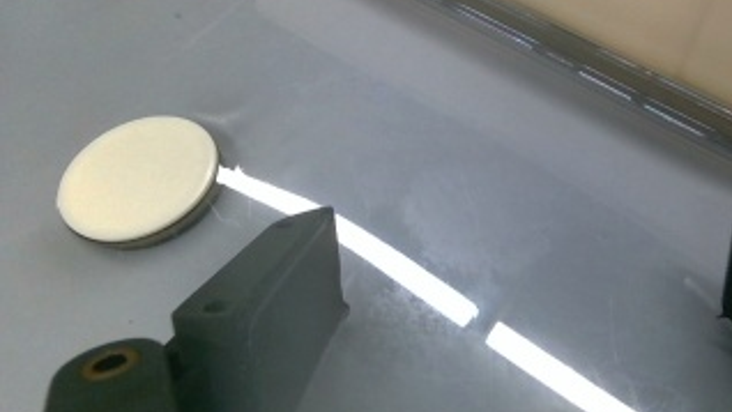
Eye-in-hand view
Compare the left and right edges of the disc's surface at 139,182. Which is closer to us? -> right
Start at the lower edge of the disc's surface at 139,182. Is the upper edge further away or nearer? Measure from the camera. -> further away
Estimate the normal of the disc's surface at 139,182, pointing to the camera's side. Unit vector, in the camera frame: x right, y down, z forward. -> x=-0.14, y=-0.49, z=-0.86
